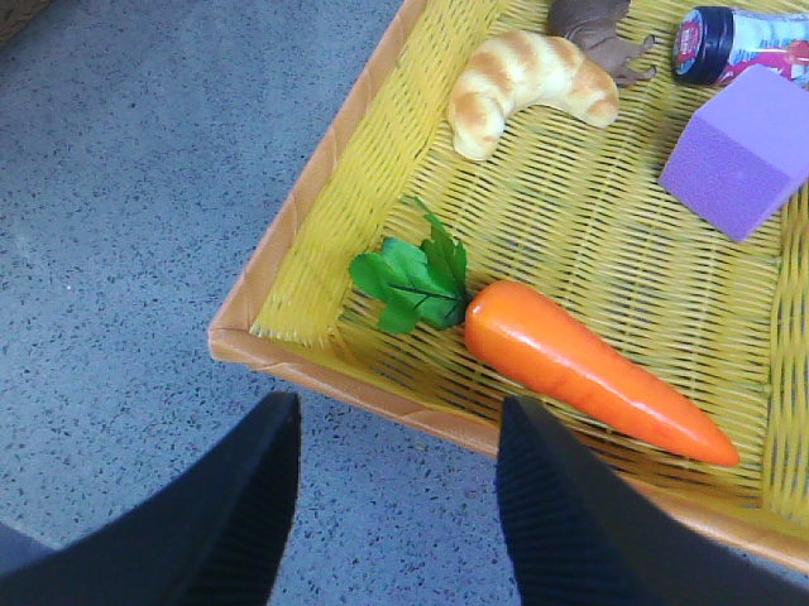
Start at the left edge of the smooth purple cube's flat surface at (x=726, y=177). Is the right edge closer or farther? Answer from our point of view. Closer.
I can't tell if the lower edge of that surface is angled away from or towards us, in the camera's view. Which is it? Away from us.
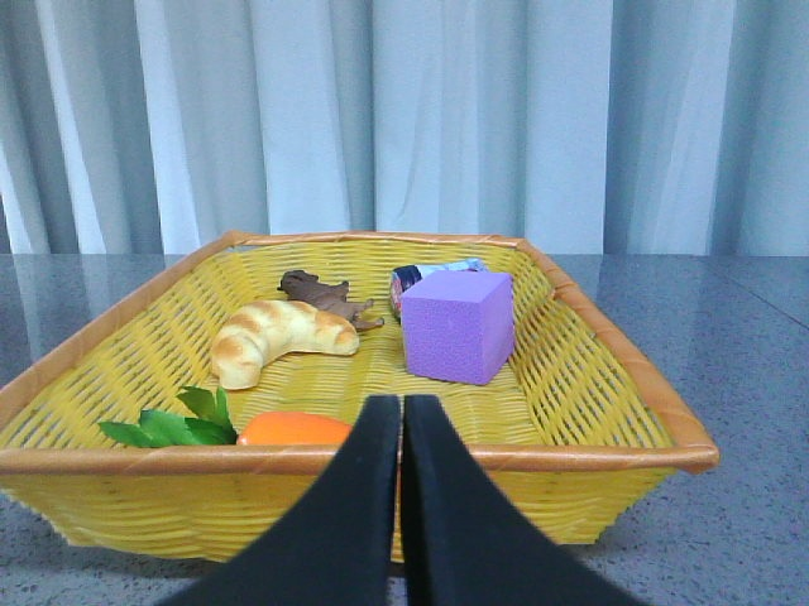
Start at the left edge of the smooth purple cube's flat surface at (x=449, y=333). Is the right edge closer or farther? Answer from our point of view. Closer.
